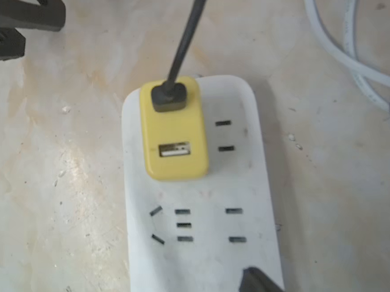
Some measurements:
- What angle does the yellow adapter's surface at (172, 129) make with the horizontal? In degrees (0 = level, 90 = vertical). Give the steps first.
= Normal (right, down, forward): (0.03, 0.00, -1.00)
Up: (-0.05, -0.06, -1.00)
Result: 6°
